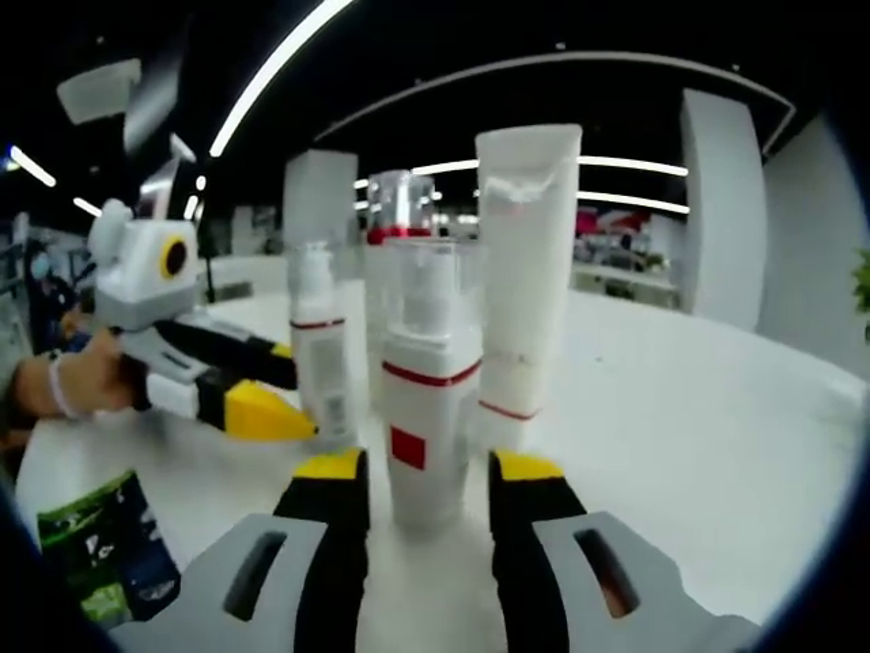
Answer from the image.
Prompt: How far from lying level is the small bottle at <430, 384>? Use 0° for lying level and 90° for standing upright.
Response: 88°

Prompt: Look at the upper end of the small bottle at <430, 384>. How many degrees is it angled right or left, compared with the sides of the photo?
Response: right by 1°

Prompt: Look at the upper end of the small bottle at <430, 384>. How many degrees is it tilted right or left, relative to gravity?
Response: 0°

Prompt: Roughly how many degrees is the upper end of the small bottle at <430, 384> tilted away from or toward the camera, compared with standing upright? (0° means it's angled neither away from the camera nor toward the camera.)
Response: away from the camera by 2°

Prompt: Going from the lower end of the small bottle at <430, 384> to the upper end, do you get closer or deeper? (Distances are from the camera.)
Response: closer

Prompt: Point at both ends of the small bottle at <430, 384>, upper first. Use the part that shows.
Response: <433, 238> and <427, 528>

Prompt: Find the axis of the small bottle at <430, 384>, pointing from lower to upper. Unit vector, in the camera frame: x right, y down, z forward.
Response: x=0.02, y=-0.96, z=-0.27

